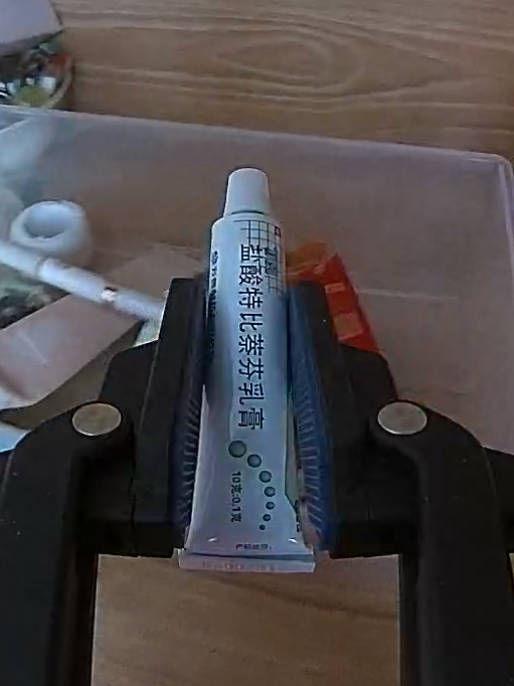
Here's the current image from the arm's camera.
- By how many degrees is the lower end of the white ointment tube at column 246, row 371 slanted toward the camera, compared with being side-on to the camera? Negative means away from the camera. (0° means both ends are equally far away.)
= 29
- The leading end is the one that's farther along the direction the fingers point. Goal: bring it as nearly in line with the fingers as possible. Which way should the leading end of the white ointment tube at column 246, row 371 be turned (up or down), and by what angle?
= turn it 29° down
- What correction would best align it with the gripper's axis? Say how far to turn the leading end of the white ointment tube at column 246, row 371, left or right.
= turn it 2° left
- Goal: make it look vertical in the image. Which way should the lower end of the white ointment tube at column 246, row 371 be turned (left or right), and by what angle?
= turn it 2° right
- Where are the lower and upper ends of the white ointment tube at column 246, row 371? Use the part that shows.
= column 239, row 571 and column 251, row 169
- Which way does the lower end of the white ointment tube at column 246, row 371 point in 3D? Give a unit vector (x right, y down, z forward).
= [-0.01, 0.88, -0.48]
